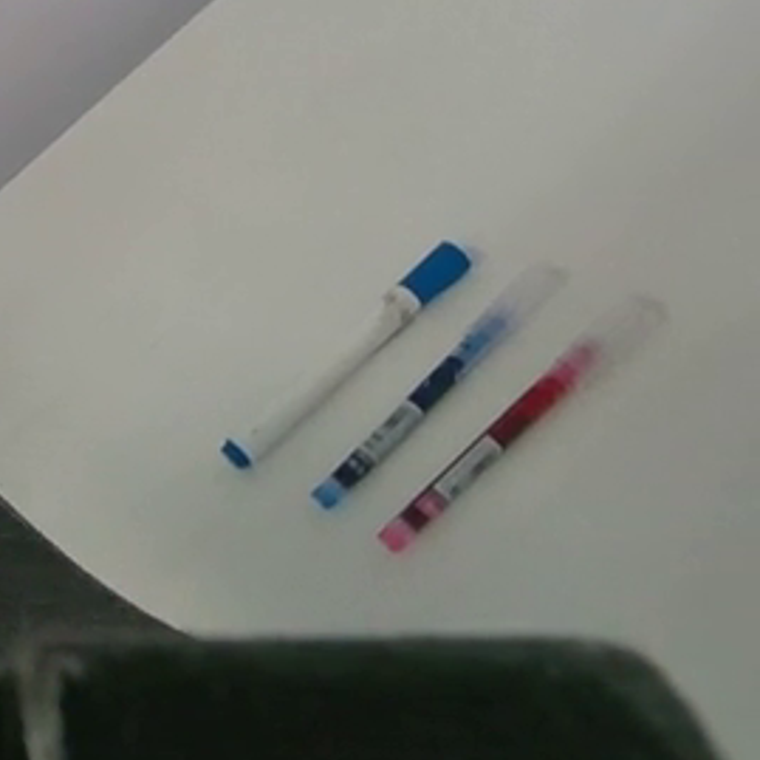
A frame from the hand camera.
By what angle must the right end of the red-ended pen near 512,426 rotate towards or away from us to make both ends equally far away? turn it towards us by 23°
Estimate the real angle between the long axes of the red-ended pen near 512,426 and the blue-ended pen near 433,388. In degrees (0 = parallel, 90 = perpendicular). 4°
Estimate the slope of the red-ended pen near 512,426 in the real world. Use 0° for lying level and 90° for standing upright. 3°
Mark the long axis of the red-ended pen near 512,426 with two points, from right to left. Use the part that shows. 651,298 and 383,544
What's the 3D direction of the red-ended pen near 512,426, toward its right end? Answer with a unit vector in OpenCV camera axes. [0.67, -0.66, 0.34]
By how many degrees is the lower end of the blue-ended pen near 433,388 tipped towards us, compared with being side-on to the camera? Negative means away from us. 24
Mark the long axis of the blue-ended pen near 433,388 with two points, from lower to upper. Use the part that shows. 320,504 and 553,265
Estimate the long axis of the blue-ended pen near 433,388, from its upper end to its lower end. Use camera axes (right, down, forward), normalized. [-0.62, 0.69, -0.38]
